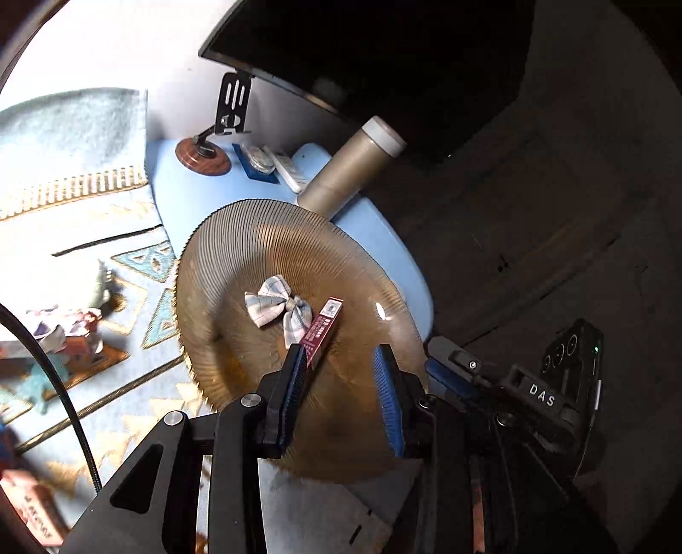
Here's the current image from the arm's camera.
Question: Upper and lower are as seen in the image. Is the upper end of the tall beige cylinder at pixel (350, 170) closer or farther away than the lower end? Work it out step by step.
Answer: Ends: upper (391, 128); lower (310, 215)
Axis, lower to upper (right, down, forward): (0.64, -0.58, -0.51)
Result: Closer

